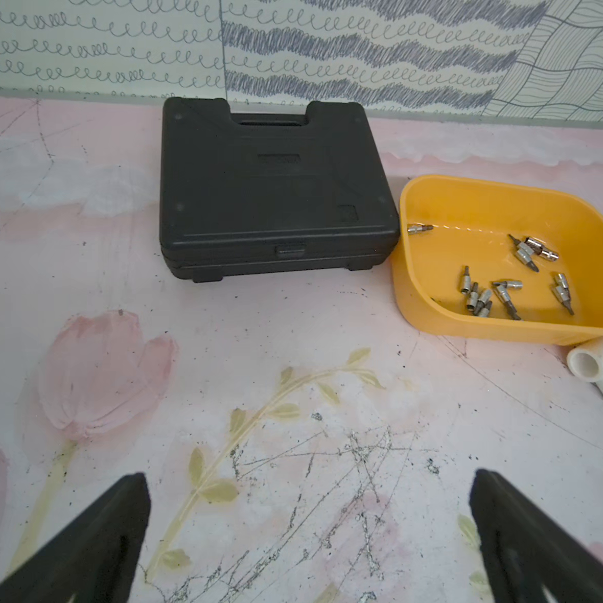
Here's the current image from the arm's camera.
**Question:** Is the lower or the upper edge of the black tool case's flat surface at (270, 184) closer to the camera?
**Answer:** Lower

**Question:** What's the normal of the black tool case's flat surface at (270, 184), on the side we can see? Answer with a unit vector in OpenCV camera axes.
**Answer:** [0.12, -0.44, -0.89]

